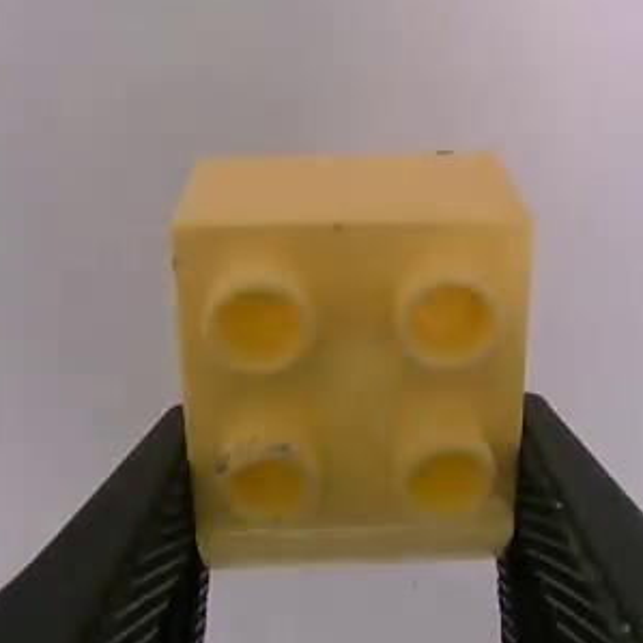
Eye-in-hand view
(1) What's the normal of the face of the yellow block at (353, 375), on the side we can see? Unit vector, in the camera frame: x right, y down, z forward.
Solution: (0.01, 0.41, -0.91)
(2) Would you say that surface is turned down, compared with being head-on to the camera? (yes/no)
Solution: yes
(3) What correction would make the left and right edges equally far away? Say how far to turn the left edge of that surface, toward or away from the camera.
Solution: turn it 3° away from the camera
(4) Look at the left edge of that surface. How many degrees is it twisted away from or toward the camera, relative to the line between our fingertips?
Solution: 3° toward
